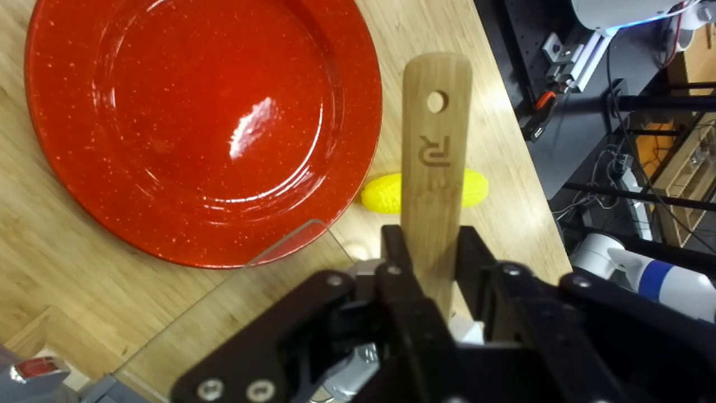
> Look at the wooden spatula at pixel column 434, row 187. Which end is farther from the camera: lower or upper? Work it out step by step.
Ends: upper column 434, row 52; lower column 433, row 320
Axis, lower to upper (right, down, forward): (-0.05, -0.95, -0.30)
Result: Lower.
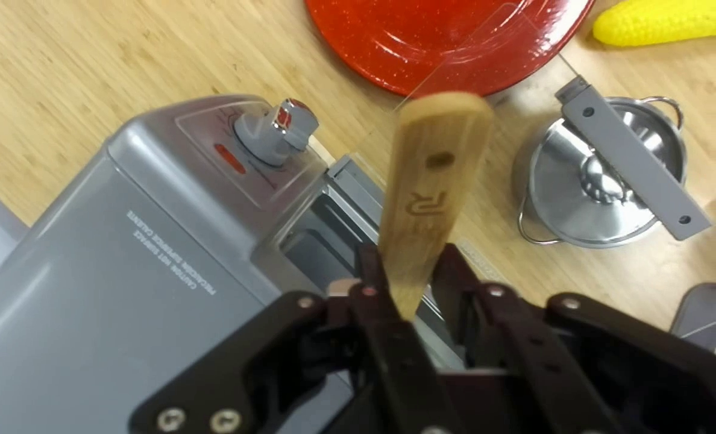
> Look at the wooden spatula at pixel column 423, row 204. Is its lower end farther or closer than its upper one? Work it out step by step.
Ends: lower column 391, row 313; upper column 456, row 90
Axis, upper to lower (right, down, forward): (-0.10, 0.69, 0.71)
Result: Farther.
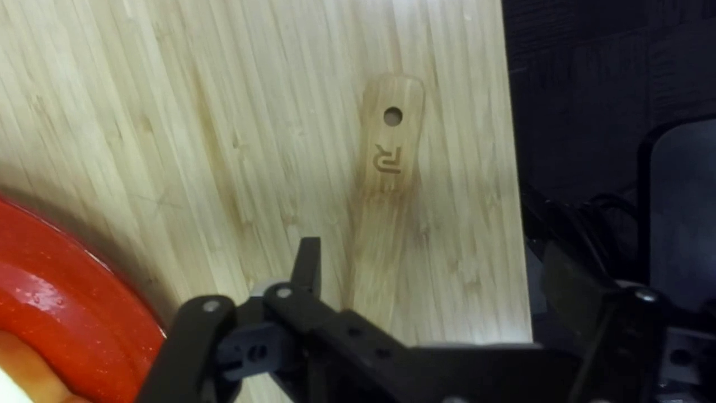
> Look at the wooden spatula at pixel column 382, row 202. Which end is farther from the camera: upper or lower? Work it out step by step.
Ends: upper column 395, row 75; lower column 370, row 328
Axis, lower to upper (right, down, forward): (0.08, -0.96, -0.27)
Result: Lower.
